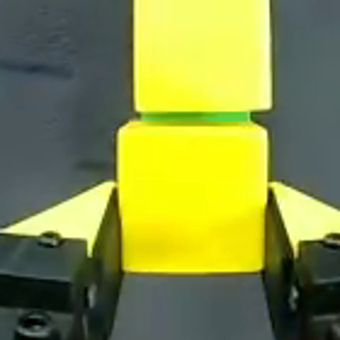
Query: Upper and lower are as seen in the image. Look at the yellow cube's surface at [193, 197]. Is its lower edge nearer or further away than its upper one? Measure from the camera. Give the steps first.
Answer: Normal (right, down, forward): [-0.12, 0.12, -0.99]
Result: Further away.
